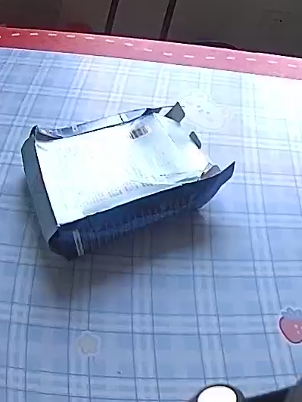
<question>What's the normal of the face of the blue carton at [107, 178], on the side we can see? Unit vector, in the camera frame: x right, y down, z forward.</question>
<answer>x=-0.04, y=-0.76, z=-0.65</answer>
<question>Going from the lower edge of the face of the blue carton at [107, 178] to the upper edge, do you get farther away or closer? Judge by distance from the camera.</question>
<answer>farther away</answer>
